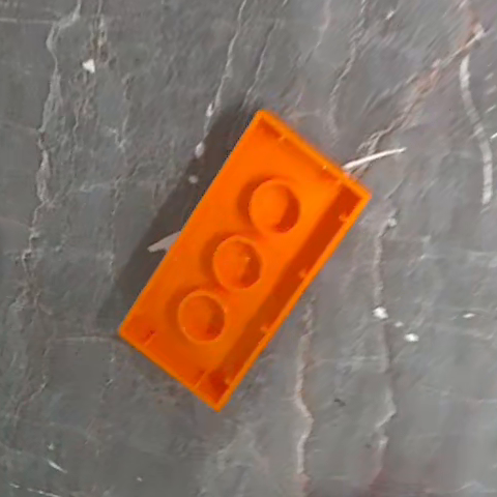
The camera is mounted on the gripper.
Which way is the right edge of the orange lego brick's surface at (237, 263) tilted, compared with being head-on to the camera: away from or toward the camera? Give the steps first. Normal (right, down, forward): x=-0.21, y=0.16, z=-0.97
Result: Toward
